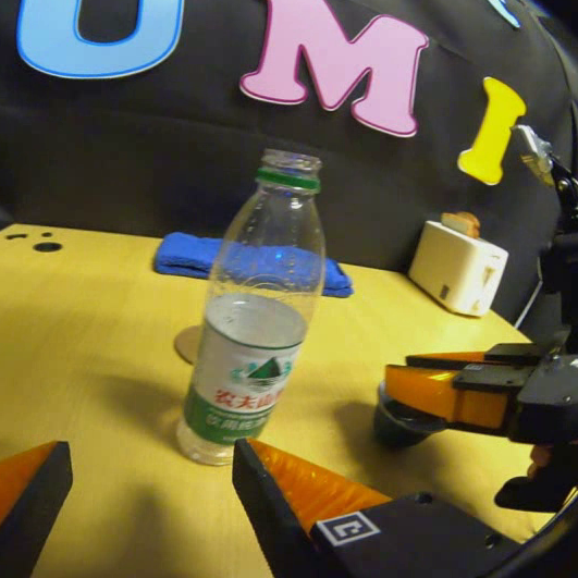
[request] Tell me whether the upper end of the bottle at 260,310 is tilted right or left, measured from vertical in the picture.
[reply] Right.
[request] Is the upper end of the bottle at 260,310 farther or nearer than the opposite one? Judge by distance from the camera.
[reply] Nearer.
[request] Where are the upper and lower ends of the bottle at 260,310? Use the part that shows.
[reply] 289,152 and 212,465
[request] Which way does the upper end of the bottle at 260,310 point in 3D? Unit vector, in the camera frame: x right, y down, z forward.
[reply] (0.21, -0.94, -0.28)
